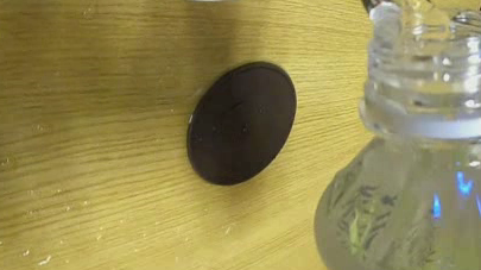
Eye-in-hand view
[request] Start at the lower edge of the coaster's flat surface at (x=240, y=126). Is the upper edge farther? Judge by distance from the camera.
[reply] no
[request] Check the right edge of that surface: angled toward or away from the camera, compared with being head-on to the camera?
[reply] away
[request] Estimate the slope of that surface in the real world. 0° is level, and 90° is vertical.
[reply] 1 degree
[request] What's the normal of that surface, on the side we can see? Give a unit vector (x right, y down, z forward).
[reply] [0.69, 0.43, -0.59]
